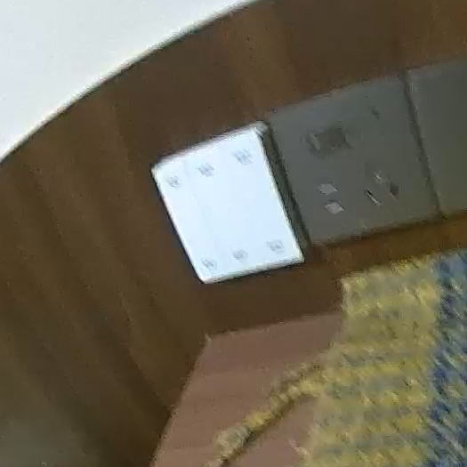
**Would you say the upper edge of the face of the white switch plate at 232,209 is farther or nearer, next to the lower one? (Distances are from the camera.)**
Nearer.

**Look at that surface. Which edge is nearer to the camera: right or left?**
The right edge.

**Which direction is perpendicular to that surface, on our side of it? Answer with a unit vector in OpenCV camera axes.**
x=-0.42, y=0.50, z=-0.76

